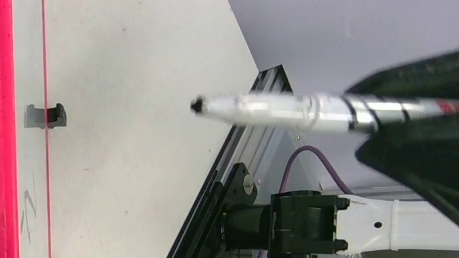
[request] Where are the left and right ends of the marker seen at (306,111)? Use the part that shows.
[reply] (190,107) and (457,115)
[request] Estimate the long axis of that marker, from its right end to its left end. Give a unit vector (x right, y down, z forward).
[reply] [-0.91, -0.08, -0.41]
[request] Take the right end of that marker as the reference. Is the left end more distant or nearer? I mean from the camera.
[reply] nearer
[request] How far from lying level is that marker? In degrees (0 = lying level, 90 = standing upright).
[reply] 36°
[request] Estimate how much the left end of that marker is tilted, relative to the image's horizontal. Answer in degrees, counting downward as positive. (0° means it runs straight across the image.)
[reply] -2
